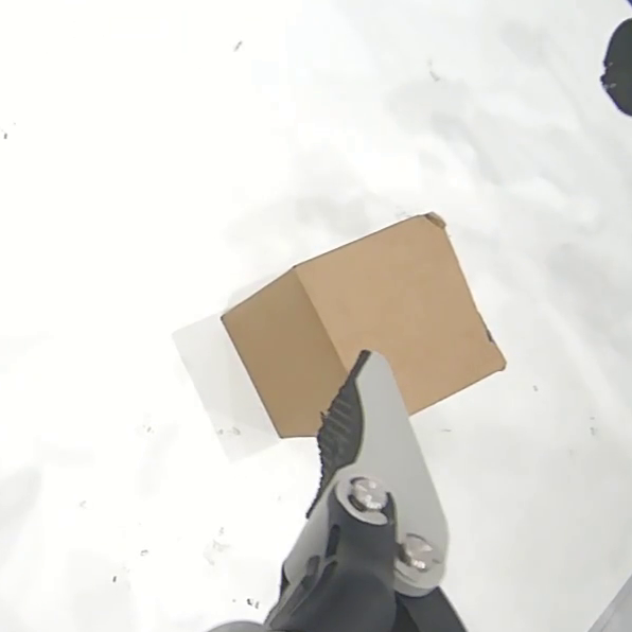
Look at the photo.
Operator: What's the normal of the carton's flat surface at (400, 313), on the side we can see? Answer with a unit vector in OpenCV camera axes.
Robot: [0.49, -0.21, -0.85]
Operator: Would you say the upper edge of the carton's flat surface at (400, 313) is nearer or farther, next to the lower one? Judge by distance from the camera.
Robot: Farther
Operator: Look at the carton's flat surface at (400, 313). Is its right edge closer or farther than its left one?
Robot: Farther
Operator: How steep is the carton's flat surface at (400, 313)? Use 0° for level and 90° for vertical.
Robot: 4°
